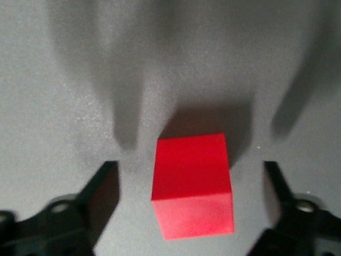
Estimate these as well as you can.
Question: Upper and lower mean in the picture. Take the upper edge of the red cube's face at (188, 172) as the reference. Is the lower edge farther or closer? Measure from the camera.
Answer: closer

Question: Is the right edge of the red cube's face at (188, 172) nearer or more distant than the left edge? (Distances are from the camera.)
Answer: nearer

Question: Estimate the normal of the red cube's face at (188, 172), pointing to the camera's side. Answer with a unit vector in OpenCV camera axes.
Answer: [-0.16, -0.70, -0.70]

